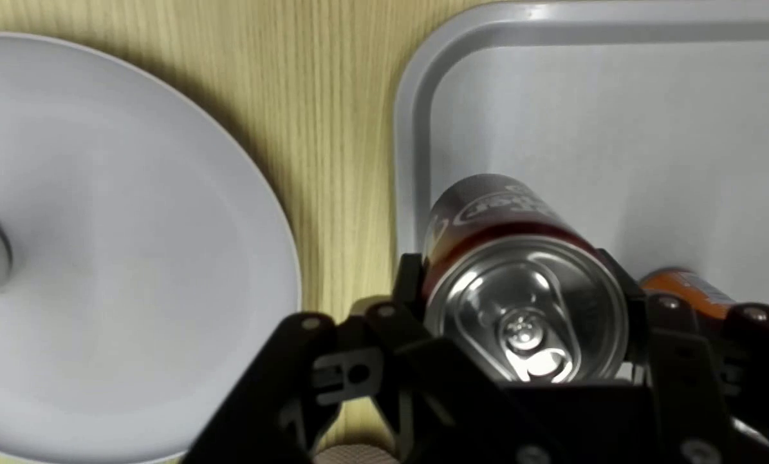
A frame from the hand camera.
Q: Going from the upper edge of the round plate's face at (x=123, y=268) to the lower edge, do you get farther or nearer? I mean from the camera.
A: farther
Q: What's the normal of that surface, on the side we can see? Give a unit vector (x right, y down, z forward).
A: x=0.01, y=0.34, z=-0.94
